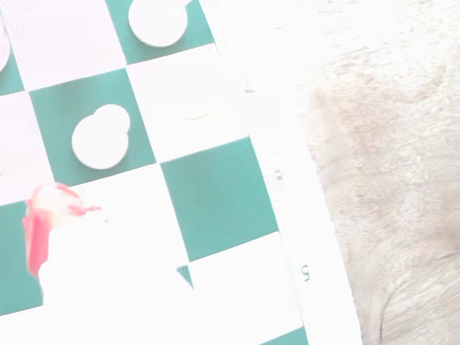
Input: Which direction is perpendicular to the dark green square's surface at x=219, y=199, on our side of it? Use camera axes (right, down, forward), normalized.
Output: (0.30, -0.23, -0.93)
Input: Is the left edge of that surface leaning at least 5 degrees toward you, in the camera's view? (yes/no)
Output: Yes.
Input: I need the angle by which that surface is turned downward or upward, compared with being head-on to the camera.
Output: Up by 12 degrees.
